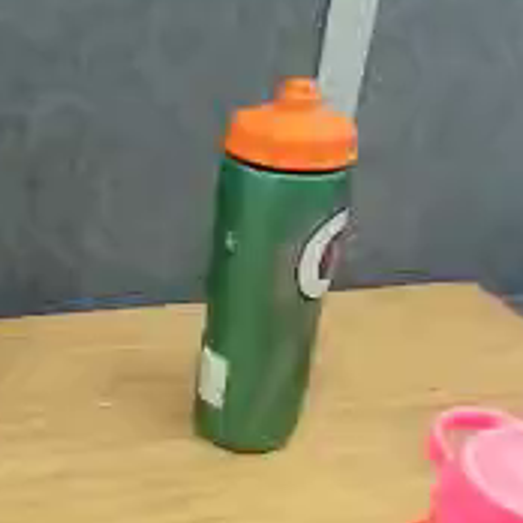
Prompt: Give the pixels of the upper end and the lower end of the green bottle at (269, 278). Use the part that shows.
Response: (302, 79) and (240, 450)

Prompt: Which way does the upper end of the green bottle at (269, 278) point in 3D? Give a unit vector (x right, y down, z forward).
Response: (0.12, -0.93, -0.35)

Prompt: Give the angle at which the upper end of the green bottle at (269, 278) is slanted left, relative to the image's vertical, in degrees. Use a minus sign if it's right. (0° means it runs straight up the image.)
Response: -9

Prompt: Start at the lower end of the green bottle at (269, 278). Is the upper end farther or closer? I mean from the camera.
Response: closer

